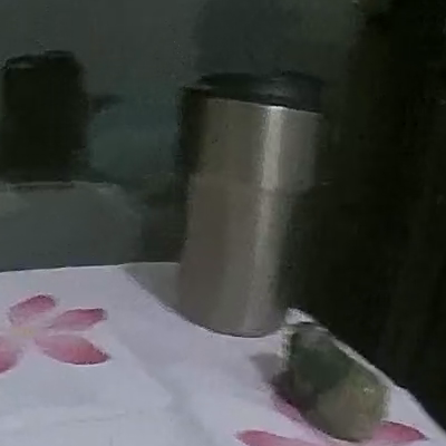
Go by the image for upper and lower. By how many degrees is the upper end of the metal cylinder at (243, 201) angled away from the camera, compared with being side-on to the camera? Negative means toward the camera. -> -11
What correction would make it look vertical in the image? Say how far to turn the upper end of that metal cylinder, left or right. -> Turn it left by 7 deg
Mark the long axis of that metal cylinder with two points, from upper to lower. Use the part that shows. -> (258, 70) and (224, 333)
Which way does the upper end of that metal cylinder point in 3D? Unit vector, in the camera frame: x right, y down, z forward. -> x=0.14, y=-0.97, z=-0.22
